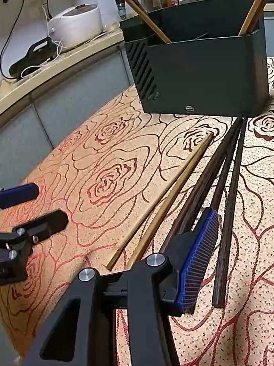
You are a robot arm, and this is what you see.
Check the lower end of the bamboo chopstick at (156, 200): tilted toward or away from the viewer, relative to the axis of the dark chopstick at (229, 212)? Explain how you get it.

Ends: lower (106, 268); upper (211, 134)
Axis, upper to lower (right, down, forward): x=-0.63, y=0.67, z=-0.38
Other ends: lower (217, 307); upper (245, 117)
Other axis, upper to lower: x=-0.39, y=0.70, z=-0.60
Result: Away.

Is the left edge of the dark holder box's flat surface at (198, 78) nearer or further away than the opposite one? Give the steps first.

Normal (right, down, forward): x=-0.57, y=0.70, z=-0.43
Result: Further away.

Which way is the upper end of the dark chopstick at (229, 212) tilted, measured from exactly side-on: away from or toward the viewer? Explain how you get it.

Ends: upper (245, 117); lower (217, 307)
Axis, lower to upper (right, down, forward): x=0.39, y=-0.70, z=0.60
Result: Away.

